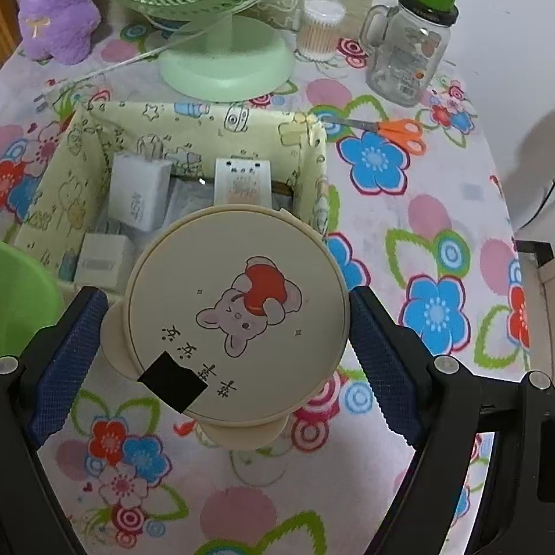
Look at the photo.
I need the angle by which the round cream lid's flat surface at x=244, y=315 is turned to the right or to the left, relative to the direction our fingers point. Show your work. Normal (right, down, forward): [0.13, -0.13, -0.98]
Fingers: [-0.13, -0.46, 0.88]
Result: 1° to the left
